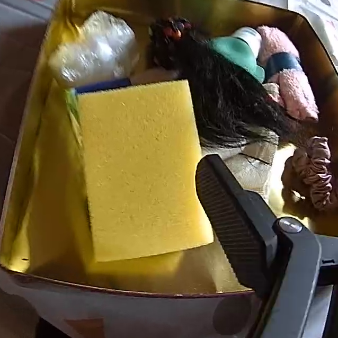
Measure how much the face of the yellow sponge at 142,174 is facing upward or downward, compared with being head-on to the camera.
up by 1°
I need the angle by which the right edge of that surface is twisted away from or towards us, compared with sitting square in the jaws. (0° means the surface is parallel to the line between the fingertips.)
towards by 6°
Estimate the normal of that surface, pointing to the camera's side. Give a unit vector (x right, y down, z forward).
x=0.15, y=-0.03, z=-0.99
